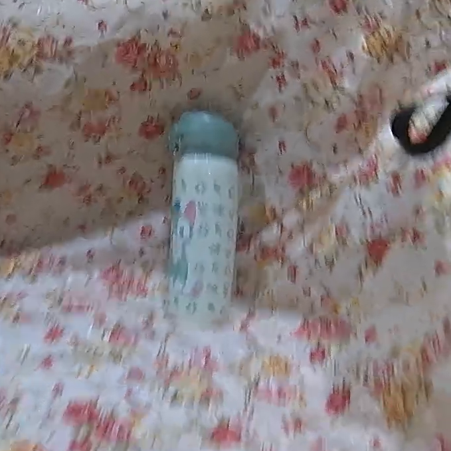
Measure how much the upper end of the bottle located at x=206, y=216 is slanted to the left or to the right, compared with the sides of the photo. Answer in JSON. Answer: {"direction": "right", "degrees": 2}
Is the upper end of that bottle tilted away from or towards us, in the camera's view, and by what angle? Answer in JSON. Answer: {"direction": "away", "degrees": 2}
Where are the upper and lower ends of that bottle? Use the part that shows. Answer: x=206, y=111 and x=198, y=320
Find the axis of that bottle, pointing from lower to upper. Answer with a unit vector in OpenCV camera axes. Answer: x=0.08, y=-1.00, z=0.02
